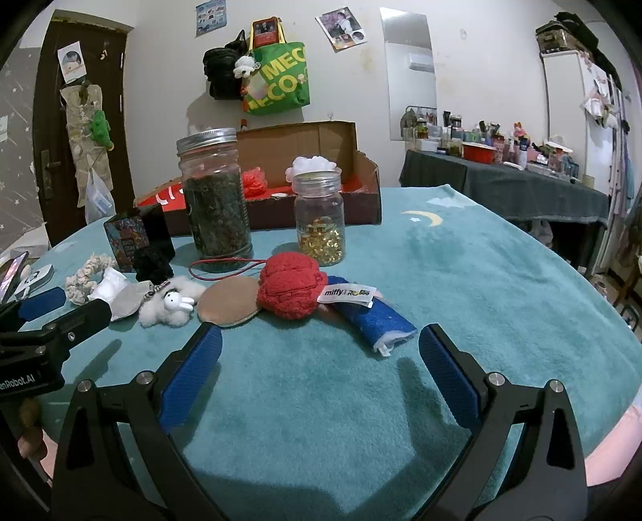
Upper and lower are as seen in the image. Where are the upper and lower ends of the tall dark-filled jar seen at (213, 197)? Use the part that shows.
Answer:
(204, 131) and (227, 264)
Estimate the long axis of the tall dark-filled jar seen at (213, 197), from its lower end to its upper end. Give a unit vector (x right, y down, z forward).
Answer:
(-0.06, -0.89, -0.45)
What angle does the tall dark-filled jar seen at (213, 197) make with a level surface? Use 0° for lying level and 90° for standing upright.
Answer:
89°
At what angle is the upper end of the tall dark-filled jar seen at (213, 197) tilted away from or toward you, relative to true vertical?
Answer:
away by 1°
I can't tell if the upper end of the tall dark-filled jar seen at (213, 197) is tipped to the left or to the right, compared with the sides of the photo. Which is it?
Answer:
left
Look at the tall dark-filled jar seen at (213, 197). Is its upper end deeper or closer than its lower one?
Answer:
closer
